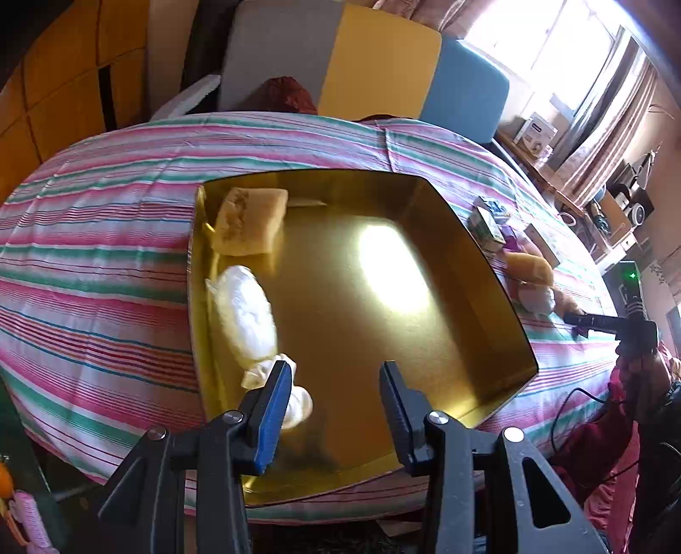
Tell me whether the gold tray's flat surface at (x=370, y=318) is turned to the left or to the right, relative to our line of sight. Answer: right
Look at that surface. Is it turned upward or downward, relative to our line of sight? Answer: up
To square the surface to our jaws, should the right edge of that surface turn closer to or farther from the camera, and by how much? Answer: turn it 11° closer to the camera
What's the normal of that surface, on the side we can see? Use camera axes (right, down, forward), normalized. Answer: [0.23, -0.55, -0.80]
